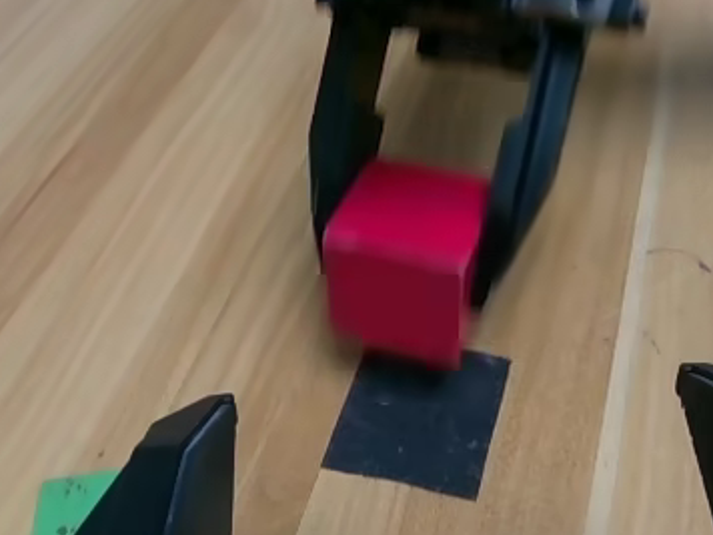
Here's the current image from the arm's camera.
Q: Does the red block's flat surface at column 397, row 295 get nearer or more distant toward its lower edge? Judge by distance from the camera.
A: more distant
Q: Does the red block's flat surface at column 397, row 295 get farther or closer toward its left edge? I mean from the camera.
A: farther
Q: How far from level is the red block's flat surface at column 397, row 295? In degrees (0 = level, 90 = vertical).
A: 77 degrees
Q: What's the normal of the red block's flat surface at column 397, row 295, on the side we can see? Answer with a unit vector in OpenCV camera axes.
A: x=-0.38, y=0.53, z=-0.76
